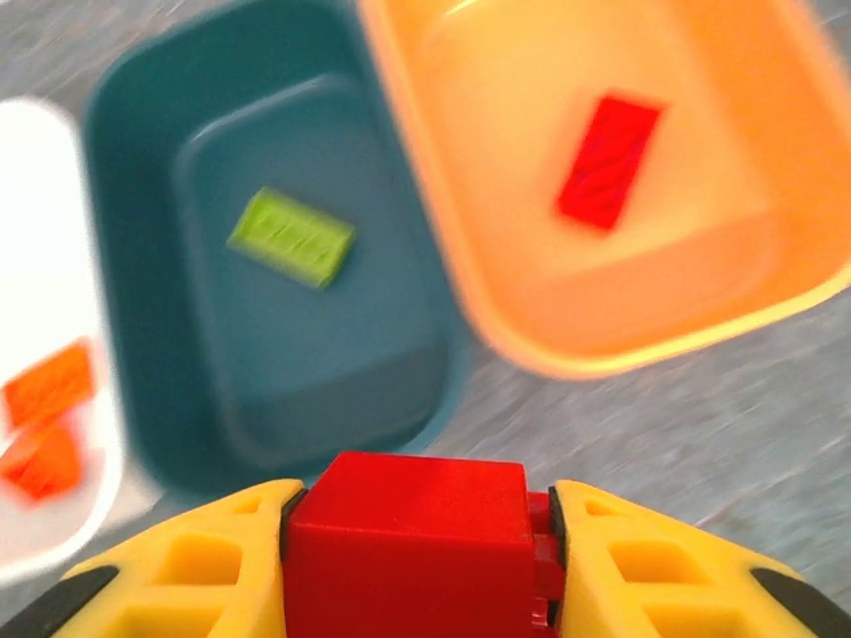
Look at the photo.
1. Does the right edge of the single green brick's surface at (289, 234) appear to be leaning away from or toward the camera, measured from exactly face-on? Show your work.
Normal (right, down, forward): (-0.21, -0.11, -0.97)
Result: Toward
